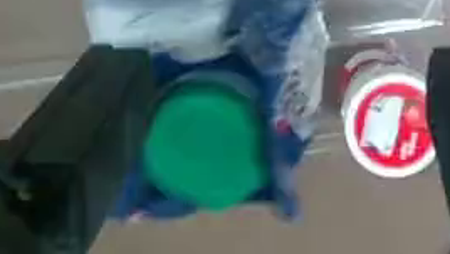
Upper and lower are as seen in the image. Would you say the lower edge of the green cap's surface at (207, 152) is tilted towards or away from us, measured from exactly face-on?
Away from us.
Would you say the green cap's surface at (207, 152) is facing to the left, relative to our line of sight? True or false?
True.
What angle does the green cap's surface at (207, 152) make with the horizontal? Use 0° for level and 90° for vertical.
12°.
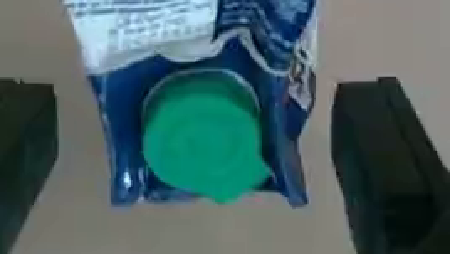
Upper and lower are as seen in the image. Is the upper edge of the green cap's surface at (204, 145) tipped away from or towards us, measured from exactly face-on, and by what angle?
41° towards us.
